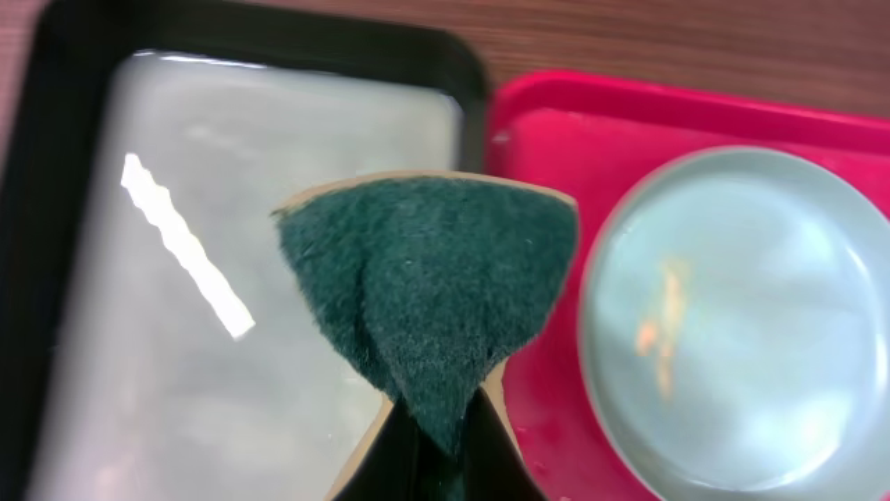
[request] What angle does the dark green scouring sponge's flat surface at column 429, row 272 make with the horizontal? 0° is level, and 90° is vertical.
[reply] 7°
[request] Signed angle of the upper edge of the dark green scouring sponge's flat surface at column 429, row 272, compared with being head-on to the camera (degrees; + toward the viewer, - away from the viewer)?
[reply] 0
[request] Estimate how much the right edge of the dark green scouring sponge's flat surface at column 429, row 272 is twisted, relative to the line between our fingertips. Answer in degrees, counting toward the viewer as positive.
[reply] -4
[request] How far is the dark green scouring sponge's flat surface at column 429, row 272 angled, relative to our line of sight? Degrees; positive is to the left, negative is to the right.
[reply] -2
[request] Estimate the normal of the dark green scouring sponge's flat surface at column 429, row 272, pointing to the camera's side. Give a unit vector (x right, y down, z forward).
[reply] [0.07, -0.05, -1.00]
